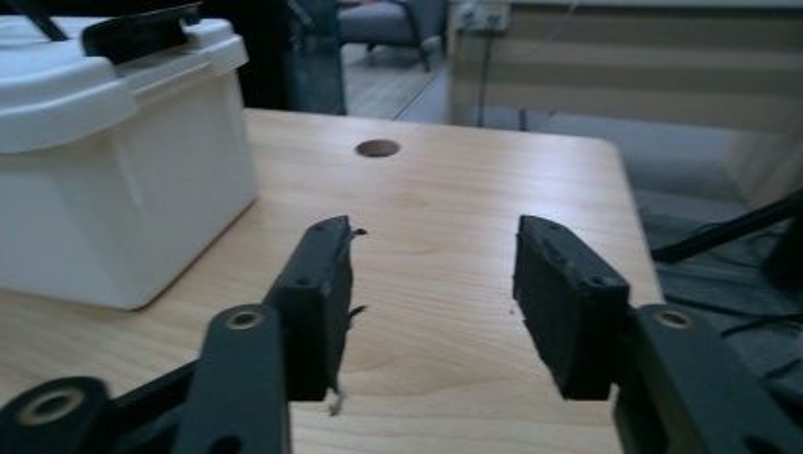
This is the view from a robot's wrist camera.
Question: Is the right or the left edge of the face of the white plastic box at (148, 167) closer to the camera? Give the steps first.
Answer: Normal (right, down, forward): [0.96, 0.21, -0.19]
Result: The left edge.

